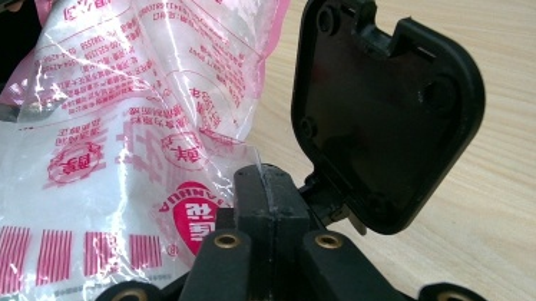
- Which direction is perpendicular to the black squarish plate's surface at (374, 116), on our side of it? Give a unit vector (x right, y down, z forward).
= [-0.90, 0.30, -0.32]
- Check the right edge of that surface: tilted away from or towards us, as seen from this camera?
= towards
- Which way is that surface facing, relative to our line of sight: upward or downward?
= down
